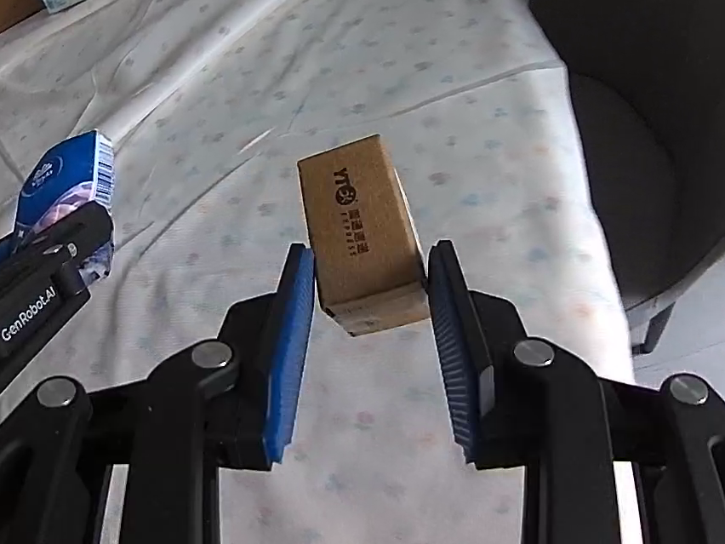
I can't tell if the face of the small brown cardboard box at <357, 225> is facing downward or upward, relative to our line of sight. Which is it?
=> Up.
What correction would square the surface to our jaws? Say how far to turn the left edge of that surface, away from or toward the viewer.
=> Turn it toward the viewer by 14°.
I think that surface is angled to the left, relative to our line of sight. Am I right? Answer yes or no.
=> Yes.
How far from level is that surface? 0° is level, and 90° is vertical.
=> 12°.
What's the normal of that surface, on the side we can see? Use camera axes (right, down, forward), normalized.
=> [-0.25, -0.26, -0.93]
